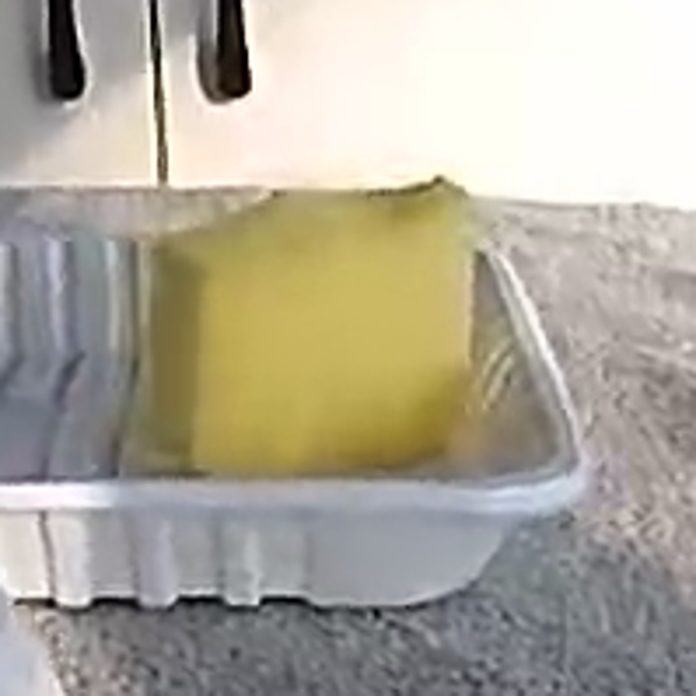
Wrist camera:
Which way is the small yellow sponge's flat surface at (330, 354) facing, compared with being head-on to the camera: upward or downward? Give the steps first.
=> Normal (right, down, forward): x=0.43, y=0.27, z=-0.86
Result: Down
